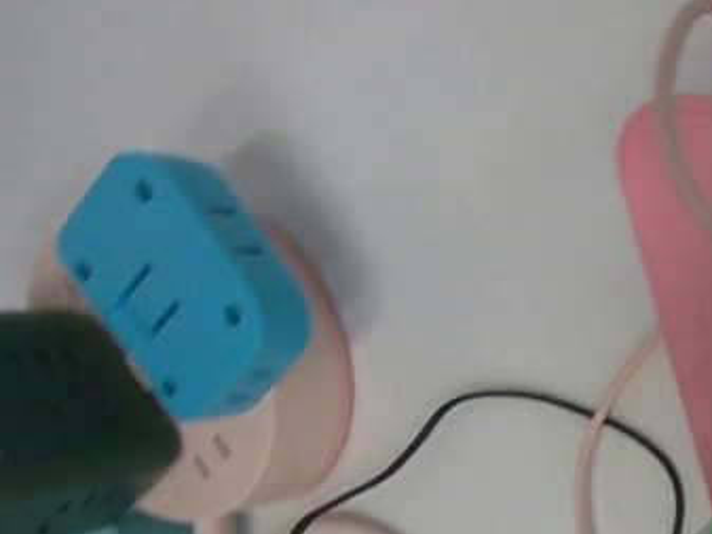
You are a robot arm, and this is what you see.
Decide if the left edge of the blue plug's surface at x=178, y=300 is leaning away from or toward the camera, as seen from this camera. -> away from the camera
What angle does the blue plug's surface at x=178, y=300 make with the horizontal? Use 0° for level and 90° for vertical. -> 3°
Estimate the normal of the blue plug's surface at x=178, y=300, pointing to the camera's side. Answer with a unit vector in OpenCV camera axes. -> (-0.67, 0.08, -0.74)
